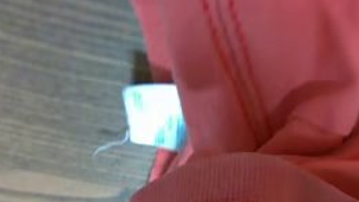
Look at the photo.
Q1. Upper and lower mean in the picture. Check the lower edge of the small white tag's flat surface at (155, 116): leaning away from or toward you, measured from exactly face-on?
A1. away

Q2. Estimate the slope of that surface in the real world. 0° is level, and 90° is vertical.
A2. 6 degrees

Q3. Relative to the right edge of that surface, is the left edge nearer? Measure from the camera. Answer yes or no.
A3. no

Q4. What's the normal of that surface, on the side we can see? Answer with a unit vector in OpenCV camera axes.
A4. [-0.31, 0.50, -0.80]

